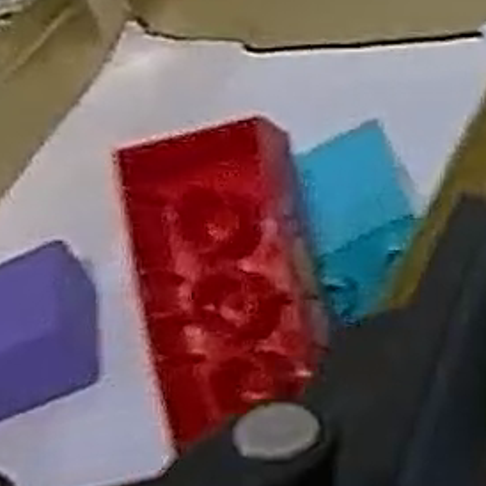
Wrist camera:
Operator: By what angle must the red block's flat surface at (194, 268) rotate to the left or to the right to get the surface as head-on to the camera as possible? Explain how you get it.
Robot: Normal (right, down, forward): (-0.37, -0.22, -0.90)
Result: Turn it 25 deg to the right.
